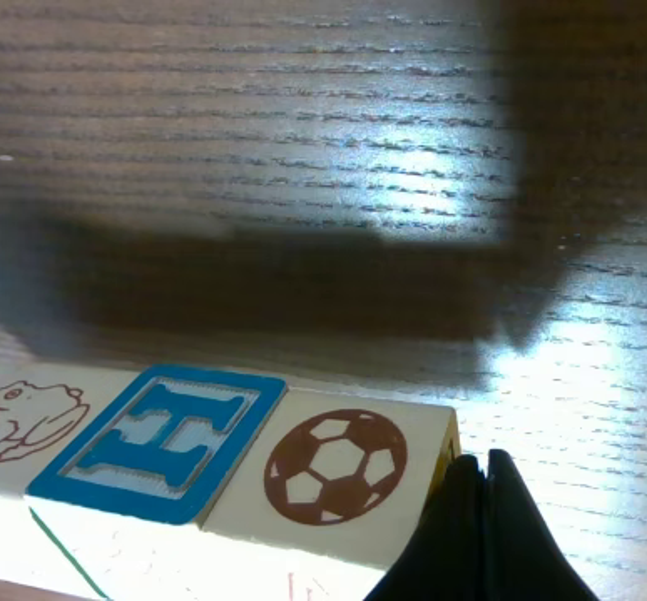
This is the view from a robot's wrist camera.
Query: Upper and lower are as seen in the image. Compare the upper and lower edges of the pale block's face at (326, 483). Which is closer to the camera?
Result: The lower edge
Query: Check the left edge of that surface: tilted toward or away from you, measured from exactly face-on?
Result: Away from me
